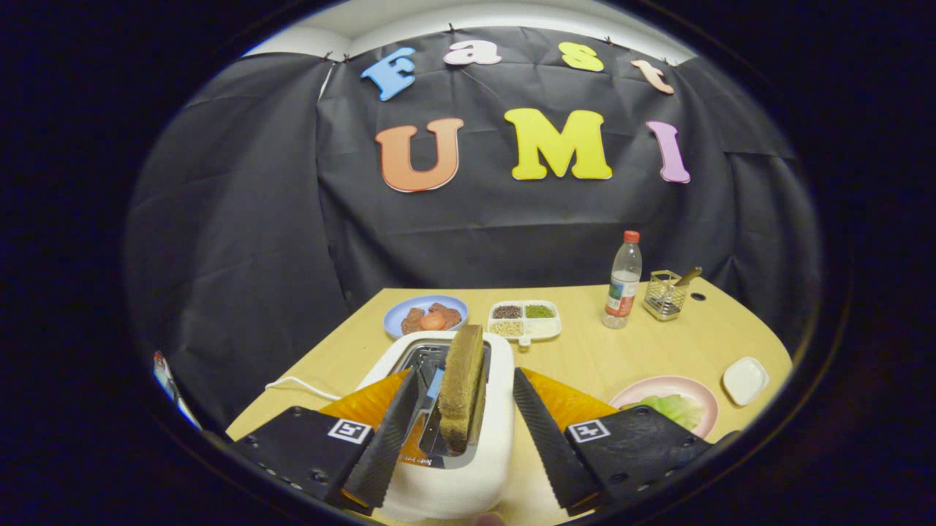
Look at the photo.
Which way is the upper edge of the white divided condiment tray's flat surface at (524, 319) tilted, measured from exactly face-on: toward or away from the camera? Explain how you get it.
Normal (right, down, forward): (-0.08, -0.95, -0.29)
Result: away from the camera
